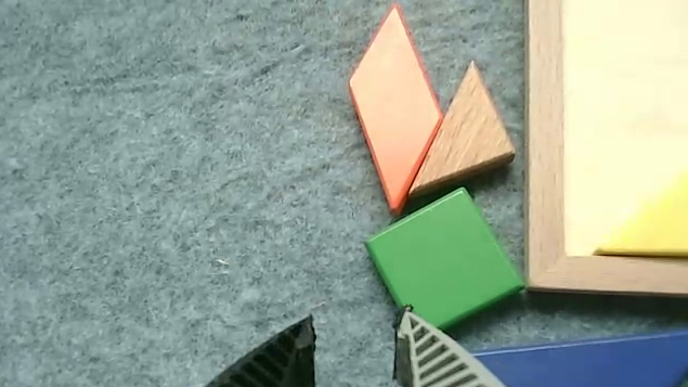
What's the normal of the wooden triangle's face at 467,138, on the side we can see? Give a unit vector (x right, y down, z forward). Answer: (-0.21, -0.33, -0.92)
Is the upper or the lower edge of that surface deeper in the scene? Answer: The upper edge
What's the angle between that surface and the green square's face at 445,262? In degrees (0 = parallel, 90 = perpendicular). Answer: 1 deg
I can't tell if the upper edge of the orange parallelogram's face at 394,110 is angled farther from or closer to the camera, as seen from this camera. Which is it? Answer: Farther from the camera
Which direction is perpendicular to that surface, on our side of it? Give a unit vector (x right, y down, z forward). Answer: (-0.21, -0.34, -0.92)
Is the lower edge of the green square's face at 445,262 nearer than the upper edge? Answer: Yep
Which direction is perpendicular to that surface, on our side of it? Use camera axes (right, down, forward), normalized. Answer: (-0.20, -0.34, -0.92)
